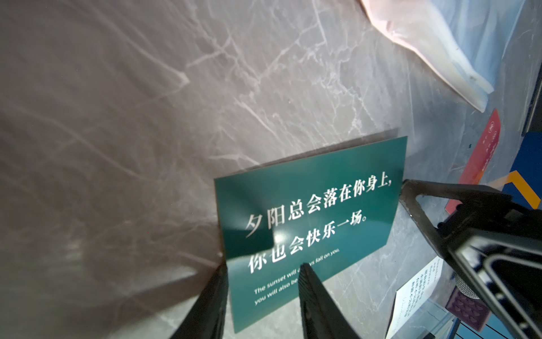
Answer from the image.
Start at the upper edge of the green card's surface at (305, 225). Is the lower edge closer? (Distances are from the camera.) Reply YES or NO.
NO
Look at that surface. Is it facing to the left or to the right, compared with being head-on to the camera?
Right
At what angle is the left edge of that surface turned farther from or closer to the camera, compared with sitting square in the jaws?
Closer by 29°
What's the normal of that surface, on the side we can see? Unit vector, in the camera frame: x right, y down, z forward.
[0.51, 0.27, -0.82]
